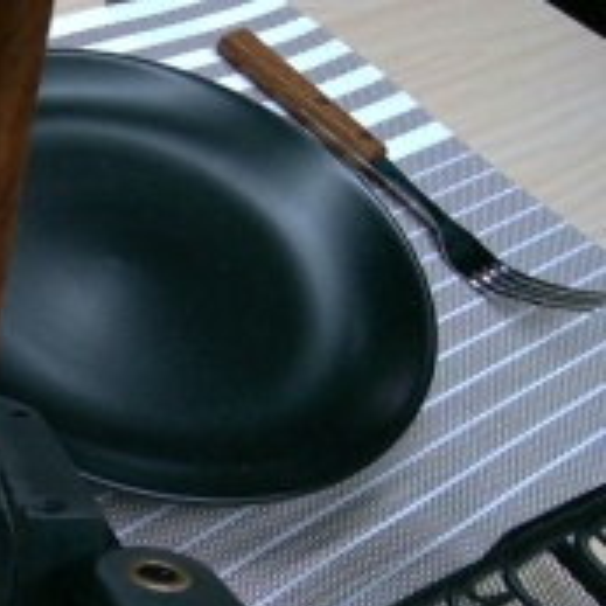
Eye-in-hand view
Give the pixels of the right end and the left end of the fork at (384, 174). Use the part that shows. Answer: (558, 331) and (228, 32)
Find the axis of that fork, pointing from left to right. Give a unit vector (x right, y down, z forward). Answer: [0.63, 0.75, -0.18]
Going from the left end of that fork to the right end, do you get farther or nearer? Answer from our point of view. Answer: nearer
